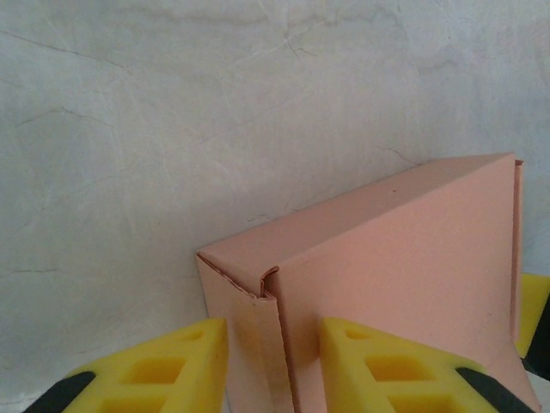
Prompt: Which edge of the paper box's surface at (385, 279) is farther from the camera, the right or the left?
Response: the right edge

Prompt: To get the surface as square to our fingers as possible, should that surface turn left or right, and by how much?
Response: turn it left by 36 degrees

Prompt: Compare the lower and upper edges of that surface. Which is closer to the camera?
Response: the upper edge

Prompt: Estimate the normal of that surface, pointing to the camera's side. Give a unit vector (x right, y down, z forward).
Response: [0.58, 0.11, -0.81]

